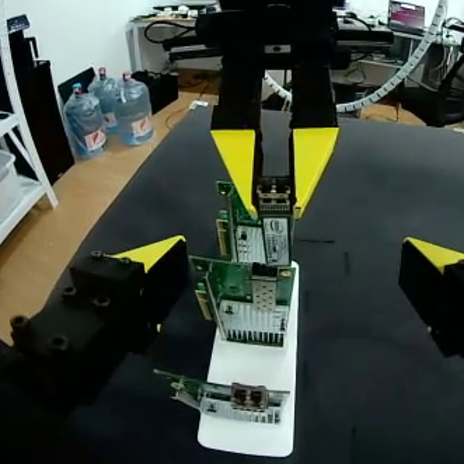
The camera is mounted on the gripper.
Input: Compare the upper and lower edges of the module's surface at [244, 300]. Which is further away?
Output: The lower edge.
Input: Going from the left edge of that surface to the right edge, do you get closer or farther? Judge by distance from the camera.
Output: Closer.
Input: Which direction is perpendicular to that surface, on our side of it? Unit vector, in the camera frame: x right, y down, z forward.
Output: (-0.19, 0.68, -0.71)
